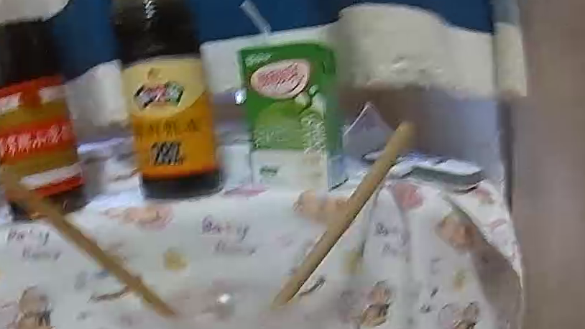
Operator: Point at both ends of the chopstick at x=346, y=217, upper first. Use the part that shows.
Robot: x=411, y=124 and x=275, y=308
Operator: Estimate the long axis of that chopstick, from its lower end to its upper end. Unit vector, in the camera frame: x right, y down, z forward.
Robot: x=0.57, y=-0.82, z=-0.05
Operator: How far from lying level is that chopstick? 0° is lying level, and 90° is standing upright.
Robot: 52°
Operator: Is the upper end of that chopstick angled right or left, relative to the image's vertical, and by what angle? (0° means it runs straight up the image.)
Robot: right by 36°
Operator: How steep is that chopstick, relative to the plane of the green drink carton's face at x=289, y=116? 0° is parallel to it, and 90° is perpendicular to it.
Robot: 15°
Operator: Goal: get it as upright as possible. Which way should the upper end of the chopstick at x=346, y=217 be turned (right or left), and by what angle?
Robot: turn it left by 37°
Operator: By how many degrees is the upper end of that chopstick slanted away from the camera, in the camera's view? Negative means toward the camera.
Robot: -4
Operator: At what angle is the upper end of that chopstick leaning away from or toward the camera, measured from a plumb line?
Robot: away from the camera by 7°
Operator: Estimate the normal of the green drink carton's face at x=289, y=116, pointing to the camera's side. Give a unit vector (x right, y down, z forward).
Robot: x=-0.39, y=0.11, z=-0.91
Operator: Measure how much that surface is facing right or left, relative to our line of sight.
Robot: left by 23°
